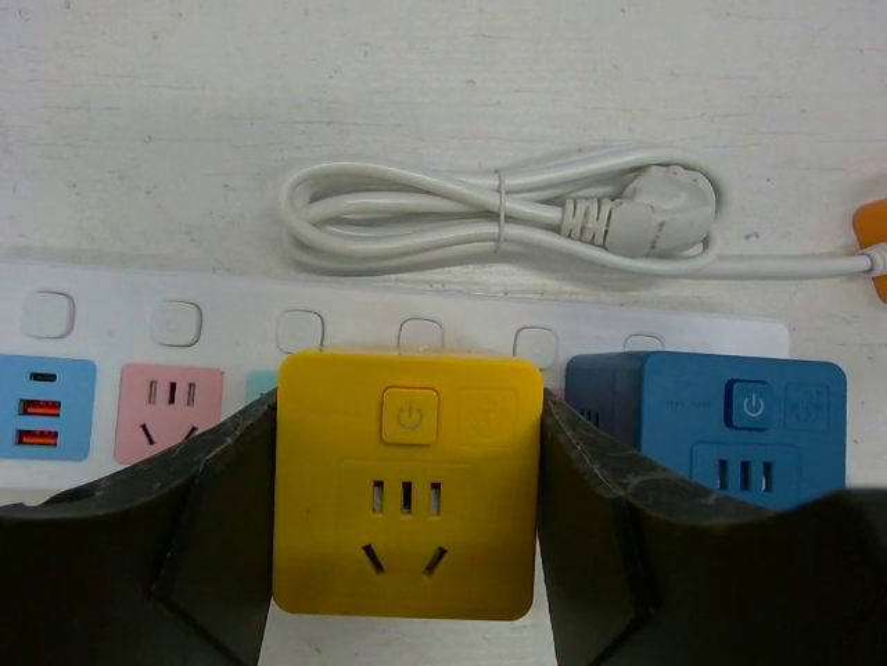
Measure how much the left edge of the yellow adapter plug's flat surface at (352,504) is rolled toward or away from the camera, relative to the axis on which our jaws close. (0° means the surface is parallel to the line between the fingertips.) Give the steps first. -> Normal (right, down, forward): [0.04, -0.01, -1.00]
Line between the fingertips: [1.00, 0.00, 0.01]
Result: 2 degrees toward.
